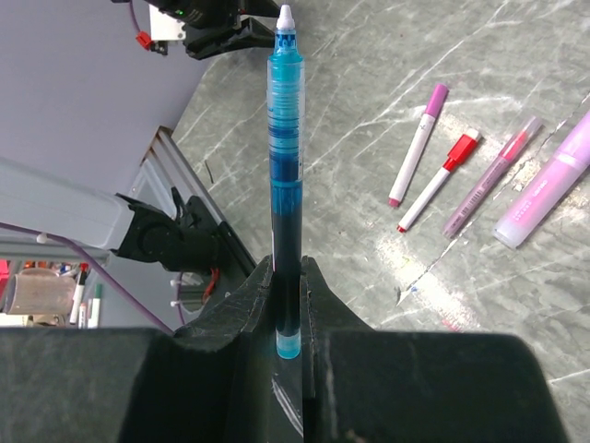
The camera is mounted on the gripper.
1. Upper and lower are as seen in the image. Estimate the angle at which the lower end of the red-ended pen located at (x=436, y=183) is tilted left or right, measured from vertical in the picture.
38 deg left
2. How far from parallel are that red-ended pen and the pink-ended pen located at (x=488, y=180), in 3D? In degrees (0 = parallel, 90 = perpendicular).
3 deg
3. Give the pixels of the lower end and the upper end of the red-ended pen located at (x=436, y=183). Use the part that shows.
(x=398, y=230) and (x=477, y=131)
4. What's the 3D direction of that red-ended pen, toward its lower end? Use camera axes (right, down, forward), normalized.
(-0.52, 0.78, 0.36)
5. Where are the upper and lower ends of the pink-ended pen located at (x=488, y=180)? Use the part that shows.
(x=537, y=118) and (x=444, y=235)
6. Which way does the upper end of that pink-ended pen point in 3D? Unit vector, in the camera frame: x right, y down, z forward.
(0.51, -0.80, -0.30)
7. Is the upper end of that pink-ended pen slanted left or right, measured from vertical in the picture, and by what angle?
38 deg right
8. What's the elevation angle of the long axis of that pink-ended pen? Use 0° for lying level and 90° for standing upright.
1 deg
